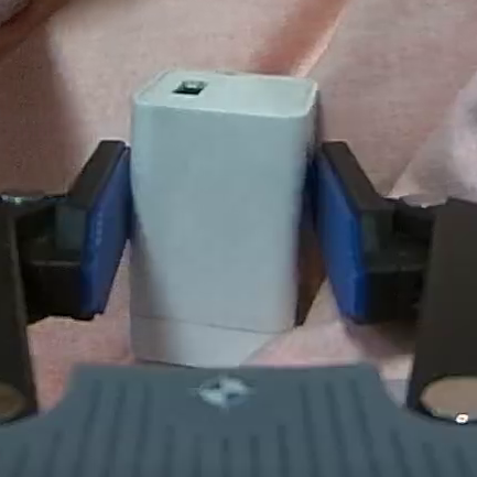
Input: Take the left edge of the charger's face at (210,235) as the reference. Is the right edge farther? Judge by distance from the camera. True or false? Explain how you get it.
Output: Normal (right, down, forward): (-0.22, 0.34, -0.91)
Result: false
